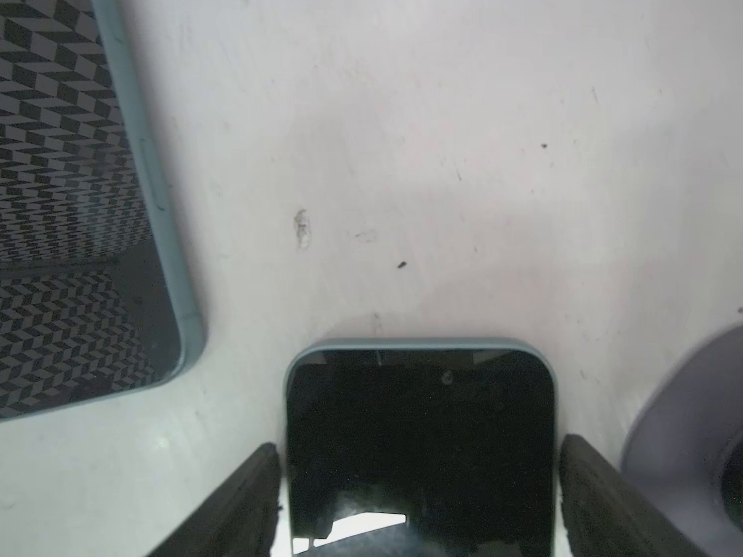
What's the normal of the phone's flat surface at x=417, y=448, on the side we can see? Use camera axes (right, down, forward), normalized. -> (-0.07, 0.11, -0.99)
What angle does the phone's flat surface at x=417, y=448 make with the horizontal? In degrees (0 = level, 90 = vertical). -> 2°
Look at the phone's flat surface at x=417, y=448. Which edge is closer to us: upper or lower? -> Upper
